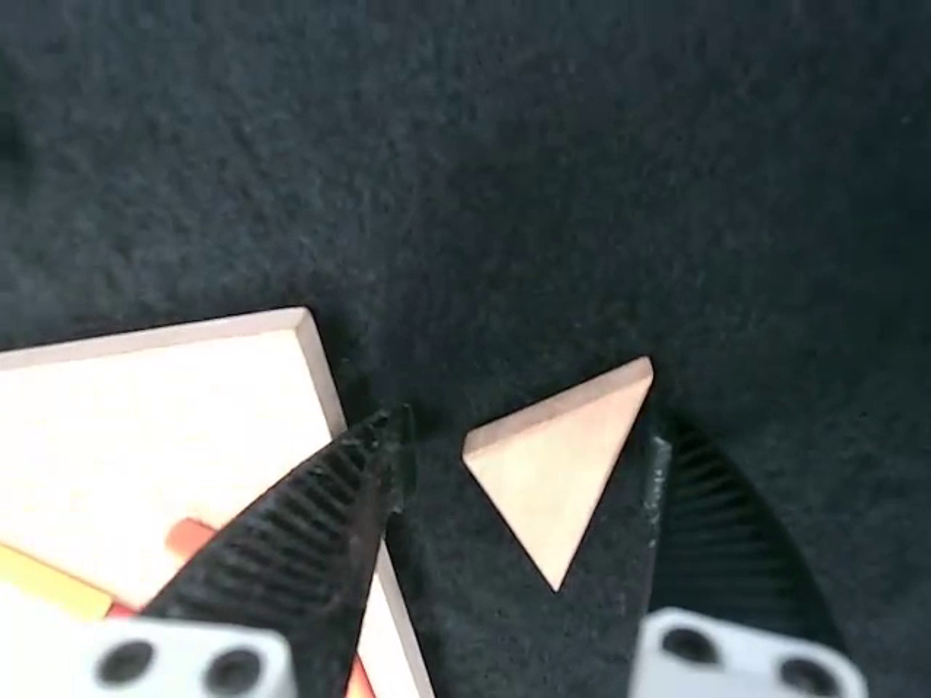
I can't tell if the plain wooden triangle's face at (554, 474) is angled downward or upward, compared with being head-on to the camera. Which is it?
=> downward
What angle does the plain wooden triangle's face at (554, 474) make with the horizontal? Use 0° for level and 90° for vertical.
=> 4 deg
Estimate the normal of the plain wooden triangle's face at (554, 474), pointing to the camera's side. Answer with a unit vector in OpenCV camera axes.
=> [0.04, 0.51, -0.86]
